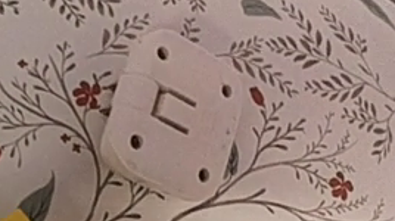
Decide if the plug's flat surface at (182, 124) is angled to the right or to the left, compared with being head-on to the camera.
right

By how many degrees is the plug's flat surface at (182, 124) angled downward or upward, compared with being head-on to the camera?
7° up

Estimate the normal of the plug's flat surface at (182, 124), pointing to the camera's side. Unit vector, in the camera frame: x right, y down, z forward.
(0.59, -0.13, -0.80)

